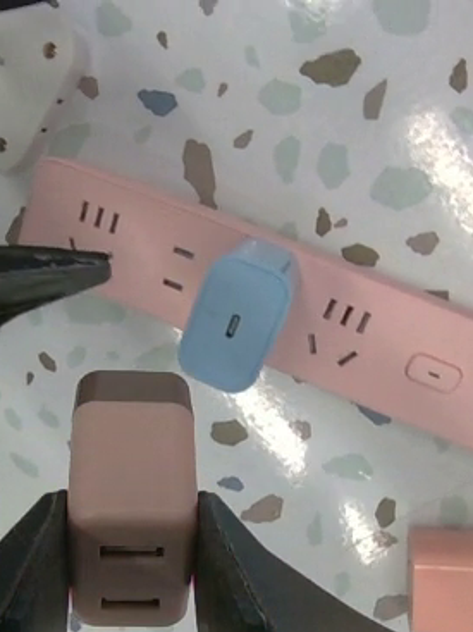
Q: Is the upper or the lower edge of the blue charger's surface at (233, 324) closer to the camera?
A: The upper edge.
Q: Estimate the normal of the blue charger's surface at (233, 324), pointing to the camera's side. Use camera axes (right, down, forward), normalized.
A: x=-0.16, y=0.21, z=-0.97
